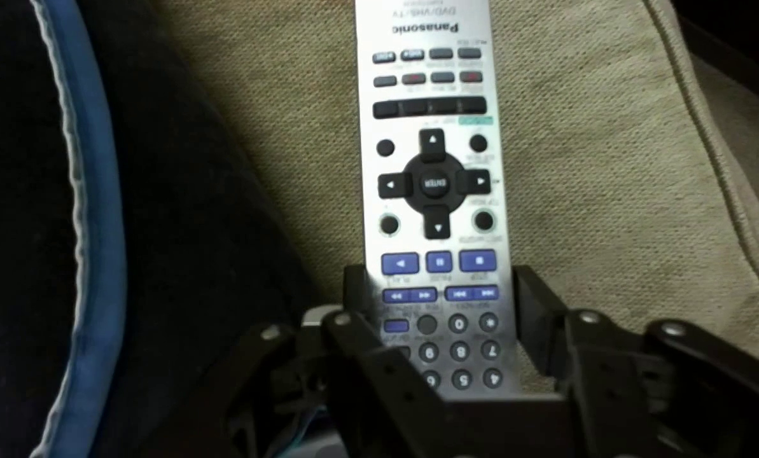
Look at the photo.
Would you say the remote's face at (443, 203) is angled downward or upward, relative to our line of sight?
Upward
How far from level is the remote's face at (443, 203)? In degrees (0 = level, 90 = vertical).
7 deg
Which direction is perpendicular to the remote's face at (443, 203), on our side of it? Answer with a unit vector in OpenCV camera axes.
(0.01, -0.11, -0.99)
